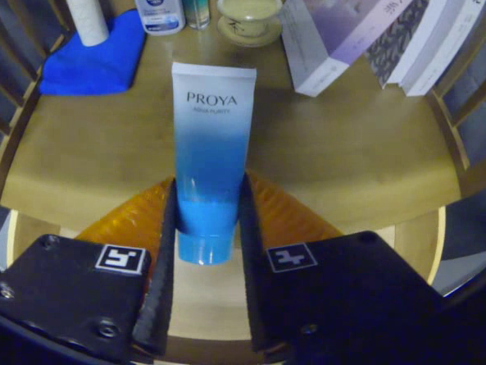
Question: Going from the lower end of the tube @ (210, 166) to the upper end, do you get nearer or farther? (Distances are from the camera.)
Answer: nearer

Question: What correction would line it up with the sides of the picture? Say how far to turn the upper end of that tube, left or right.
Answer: turn it left by 3 deg

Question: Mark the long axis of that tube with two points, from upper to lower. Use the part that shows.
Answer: (215, 64) and (204, 264)

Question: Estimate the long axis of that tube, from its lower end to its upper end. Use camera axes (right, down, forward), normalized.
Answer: (0.06, -0.93, -0.35)

